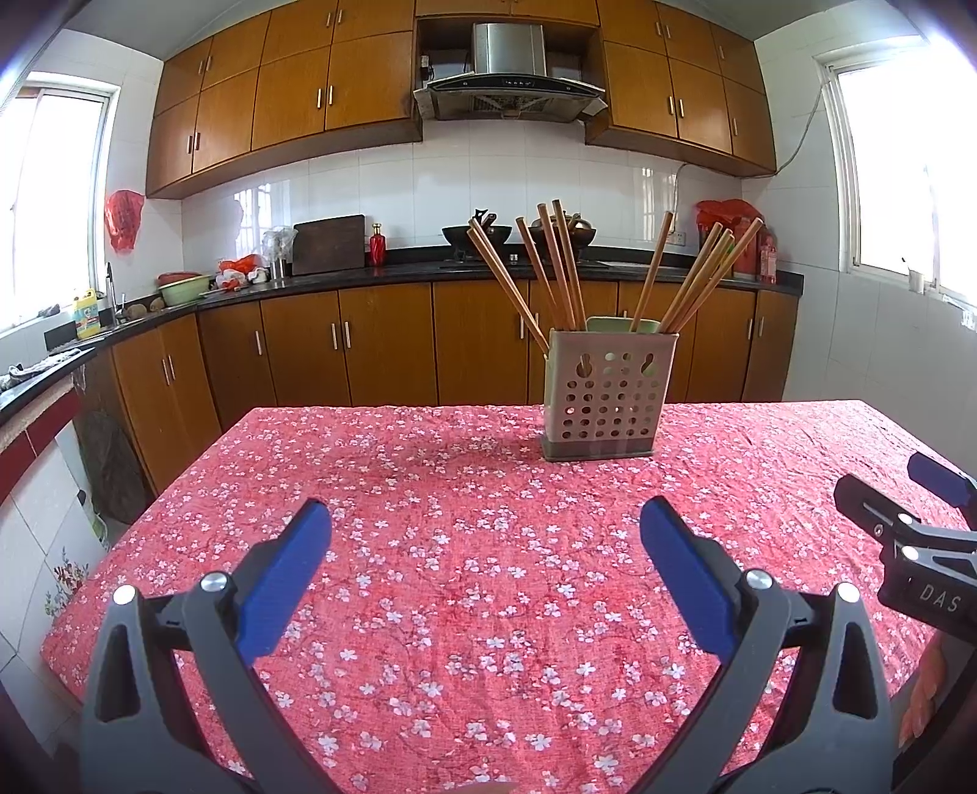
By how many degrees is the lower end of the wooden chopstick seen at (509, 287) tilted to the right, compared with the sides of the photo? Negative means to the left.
31

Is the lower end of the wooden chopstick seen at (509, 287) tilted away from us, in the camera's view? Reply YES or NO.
YES

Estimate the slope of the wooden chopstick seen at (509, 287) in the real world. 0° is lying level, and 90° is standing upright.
56°.

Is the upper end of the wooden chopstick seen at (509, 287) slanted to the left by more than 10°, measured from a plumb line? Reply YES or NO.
YES

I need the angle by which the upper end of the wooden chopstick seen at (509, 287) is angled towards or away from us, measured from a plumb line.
Towards us by 20°.

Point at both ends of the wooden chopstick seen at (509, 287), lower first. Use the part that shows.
(548, 353) and (468, 222)

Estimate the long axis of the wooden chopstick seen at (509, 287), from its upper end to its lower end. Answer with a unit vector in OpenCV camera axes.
(0.50, 0.66, 0.56)

